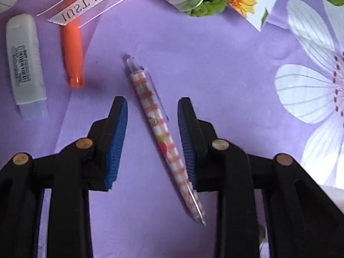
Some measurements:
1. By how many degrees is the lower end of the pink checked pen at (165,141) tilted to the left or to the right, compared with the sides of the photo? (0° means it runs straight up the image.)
Right by 22°.
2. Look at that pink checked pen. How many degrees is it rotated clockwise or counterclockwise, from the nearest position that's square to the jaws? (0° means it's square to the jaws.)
CCW by 24°.
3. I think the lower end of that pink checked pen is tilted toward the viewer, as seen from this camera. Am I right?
No.
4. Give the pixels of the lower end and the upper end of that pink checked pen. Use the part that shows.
(202,226) and (132,53)
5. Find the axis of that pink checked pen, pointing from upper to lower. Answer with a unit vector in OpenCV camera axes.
x=0.36, y=0.92, z=0.11
